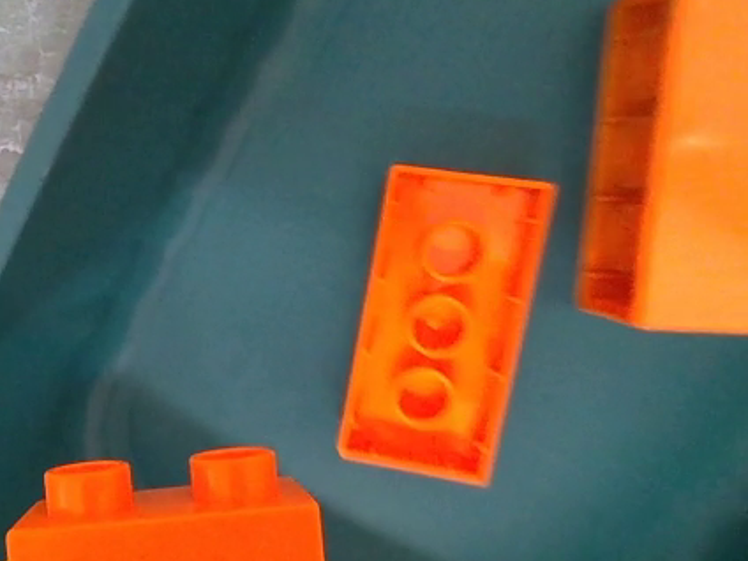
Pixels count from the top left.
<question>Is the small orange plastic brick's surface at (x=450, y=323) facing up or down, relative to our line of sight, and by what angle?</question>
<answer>7° down</answer>
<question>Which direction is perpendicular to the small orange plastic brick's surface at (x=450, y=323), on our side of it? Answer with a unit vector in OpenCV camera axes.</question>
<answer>(0.01, 0.07, -1.00)</answer>
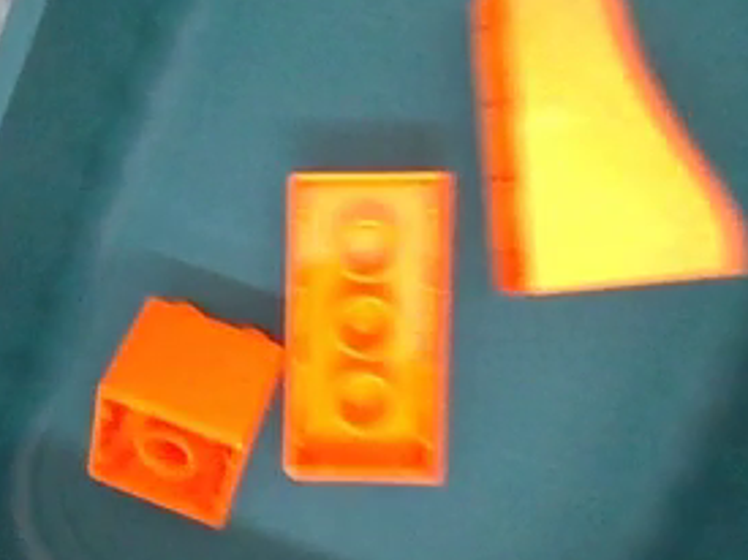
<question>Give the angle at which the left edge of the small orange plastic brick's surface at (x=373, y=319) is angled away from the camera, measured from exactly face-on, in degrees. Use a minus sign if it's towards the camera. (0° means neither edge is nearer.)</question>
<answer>-1</answer>
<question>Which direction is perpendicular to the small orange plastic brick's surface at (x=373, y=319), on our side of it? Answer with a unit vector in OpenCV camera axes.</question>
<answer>(0.02, -0.04, -1.00)</answer>
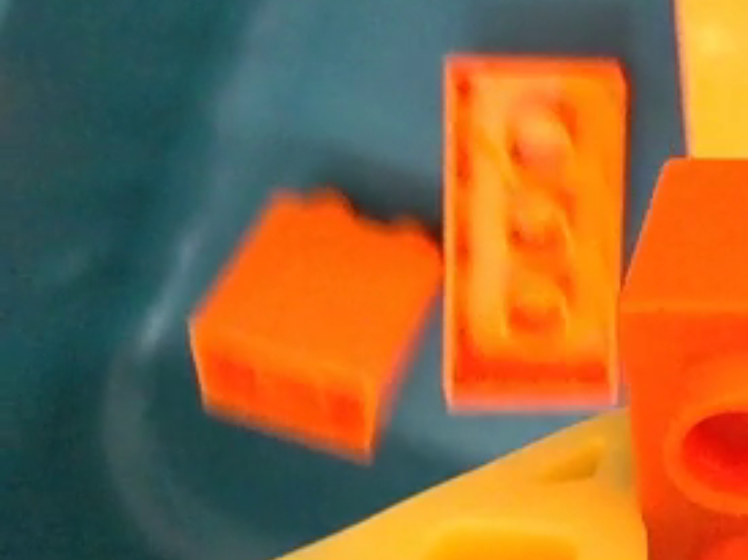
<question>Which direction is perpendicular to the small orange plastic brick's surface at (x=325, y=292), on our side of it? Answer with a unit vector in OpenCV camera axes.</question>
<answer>(0.02, -0.50, -0.86)</answer>
